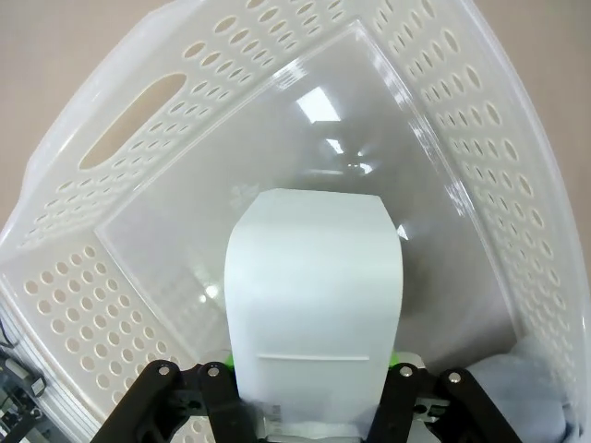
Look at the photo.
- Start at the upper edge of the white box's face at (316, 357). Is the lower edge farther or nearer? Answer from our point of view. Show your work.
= Normal (right, down, forward): (-0.04, 0.31, -0.95)
Result: Farther.
